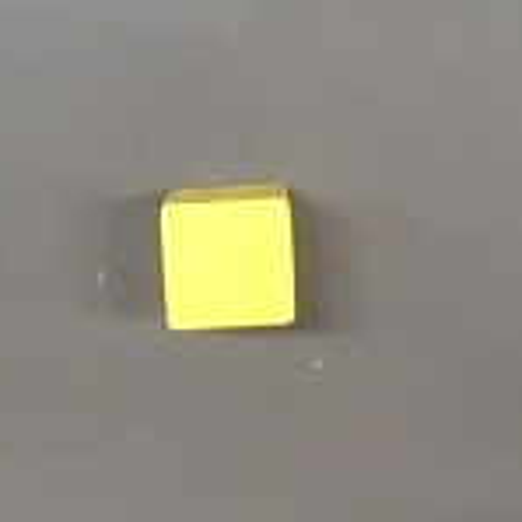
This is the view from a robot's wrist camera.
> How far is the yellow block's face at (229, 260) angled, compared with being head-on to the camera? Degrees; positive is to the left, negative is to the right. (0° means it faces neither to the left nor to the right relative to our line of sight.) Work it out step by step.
Normal (right, down, forward): [-0.06, 0.16, -0.99]
Result: 5
